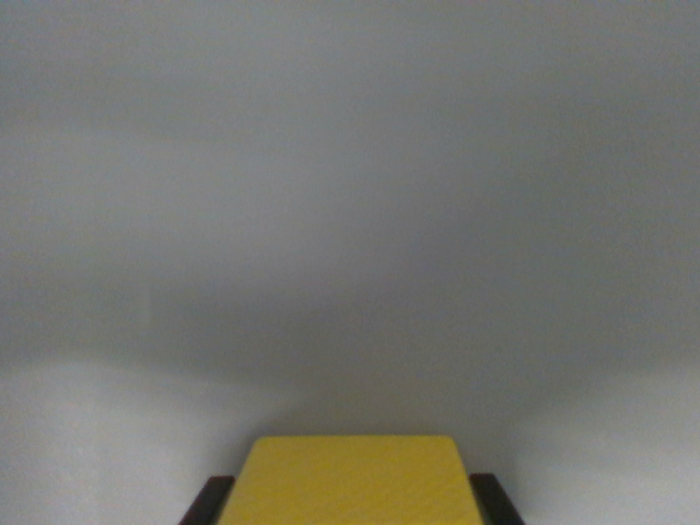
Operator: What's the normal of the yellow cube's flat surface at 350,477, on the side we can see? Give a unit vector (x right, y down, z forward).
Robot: [-0.01, -0.98, -0.21]
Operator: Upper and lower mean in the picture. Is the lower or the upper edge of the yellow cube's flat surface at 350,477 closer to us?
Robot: Lower.
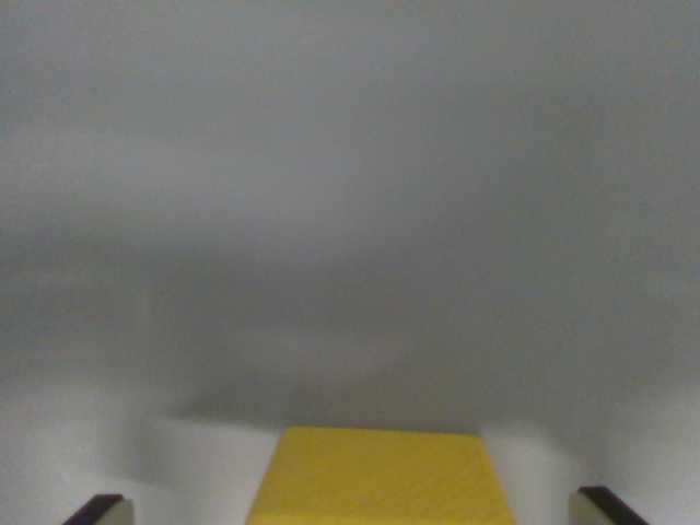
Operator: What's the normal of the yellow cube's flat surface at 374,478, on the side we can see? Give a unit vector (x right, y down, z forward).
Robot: [0.04, -0.99, -0.11]
